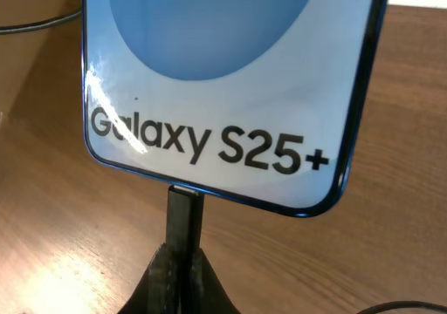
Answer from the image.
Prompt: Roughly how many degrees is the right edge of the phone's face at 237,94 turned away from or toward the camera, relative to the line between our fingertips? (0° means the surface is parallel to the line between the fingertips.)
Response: 28° toward

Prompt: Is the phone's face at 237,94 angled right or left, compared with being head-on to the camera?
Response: Left

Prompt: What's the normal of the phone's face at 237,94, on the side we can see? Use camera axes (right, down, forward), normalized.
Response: x=-0.35, y=0.20, z=-0.91

